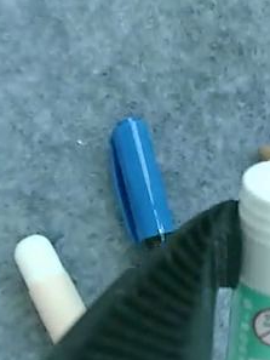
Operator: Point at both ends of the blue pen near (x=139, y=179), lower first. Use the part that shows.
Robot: (x=153, y=241) and (x=125, y=118)
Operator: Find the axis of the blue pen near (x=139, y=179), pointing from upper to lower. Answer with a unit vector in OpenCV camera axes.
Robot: [0.22, 0.96, -0.18]
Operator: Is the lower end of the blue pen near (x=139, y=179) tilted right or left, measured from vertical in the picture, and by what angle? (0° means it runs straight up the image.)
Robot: Right by 13 degrees
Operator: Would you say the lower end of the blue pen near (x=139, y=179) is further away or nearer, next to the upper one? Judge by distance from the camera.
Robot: Nearer
